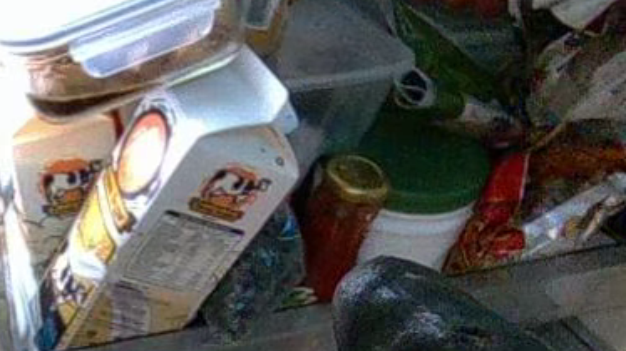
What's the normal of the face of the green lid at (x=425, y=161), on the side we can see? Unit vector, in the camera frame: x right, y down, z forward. x=0.31, y=-0.66, z=-0.68
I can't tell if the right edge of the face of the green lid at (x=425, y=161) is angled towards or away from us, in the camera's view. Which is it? away
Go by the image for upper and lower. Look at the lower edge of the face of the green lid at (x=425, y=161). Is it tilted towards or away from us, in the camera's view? towards
